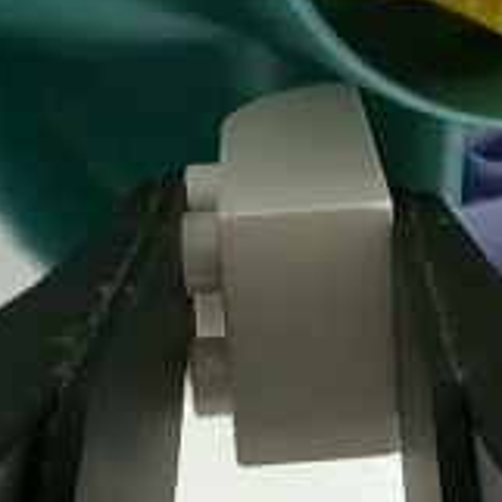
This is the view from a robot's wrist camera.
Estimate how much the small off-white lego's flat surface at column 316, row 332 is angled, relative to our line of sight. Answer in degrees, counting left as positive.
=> -6
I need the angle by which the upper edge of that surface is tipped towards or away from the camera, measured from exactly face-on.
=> Towards the camera by 31°
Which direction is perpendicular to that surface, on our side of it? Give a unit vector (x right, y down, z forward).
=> (0.05, 0.46, -0.89)
